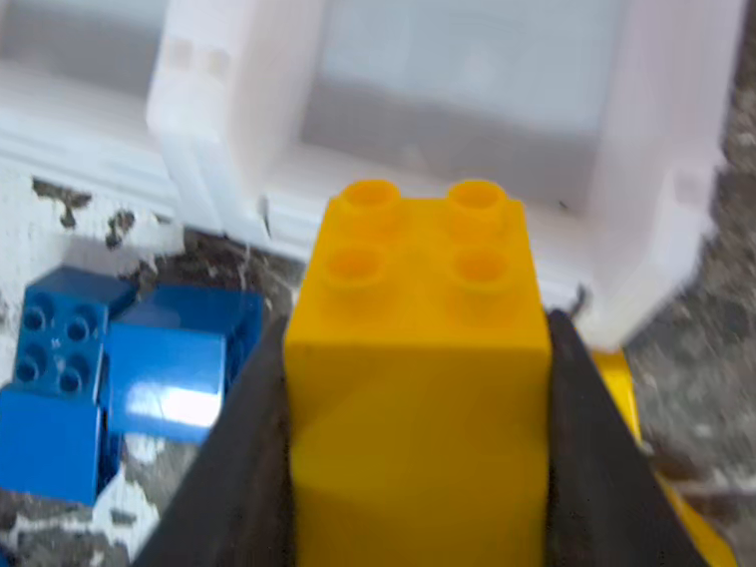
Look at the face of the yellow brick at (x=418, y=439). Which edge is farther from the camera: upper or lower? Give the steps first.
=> Normal (right, down, forward): (-0.03, 0.42, -0.91)
Result: lower
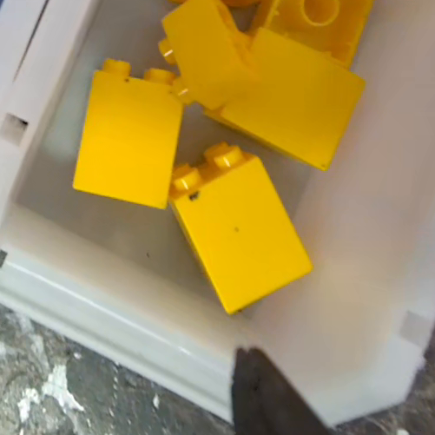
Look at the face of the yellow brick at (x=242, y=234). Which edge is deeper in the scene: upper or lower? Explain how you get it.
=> Normal (right, down, forward): (0.21, 0.19, -0.96)
Result: lower
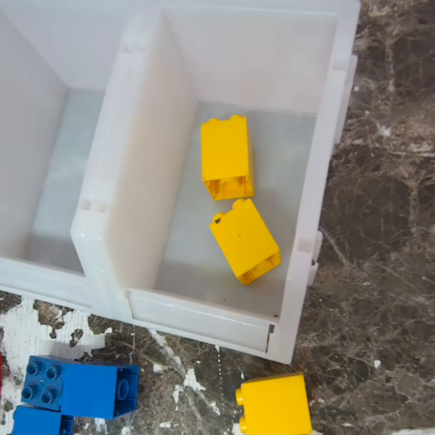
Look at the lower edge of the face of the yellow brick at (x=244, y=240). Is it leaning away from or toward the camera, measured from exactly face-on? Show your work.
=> Normal (right, down, forward): (-0.25, -0.33, -0.91)
Result: toward
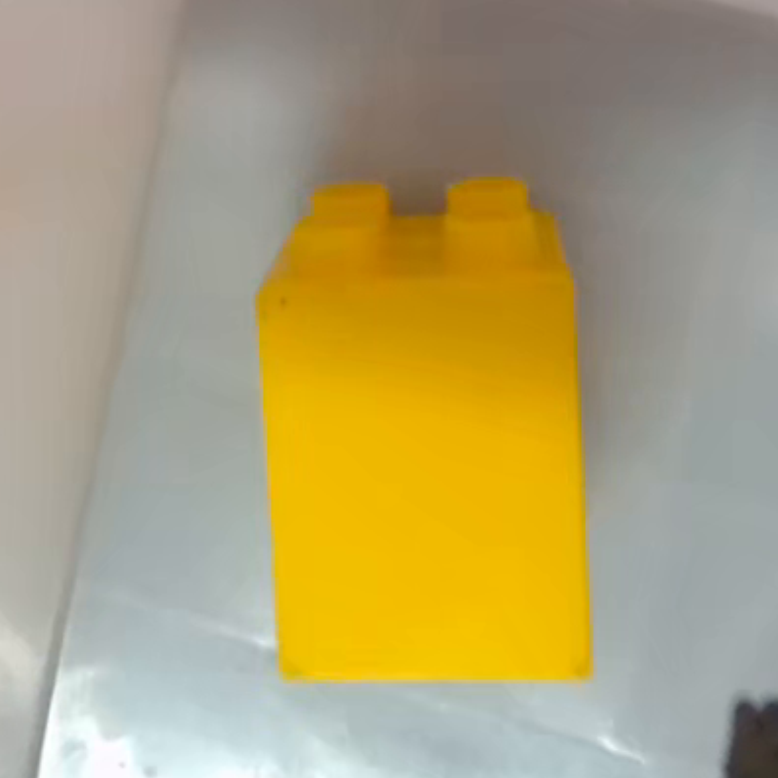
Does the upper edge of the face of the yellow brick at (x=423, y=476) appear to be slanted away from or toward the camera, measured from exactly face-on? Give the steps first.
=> Normal (right, down, forward): (-0.06, 0.30, -0.95)
Result: toward
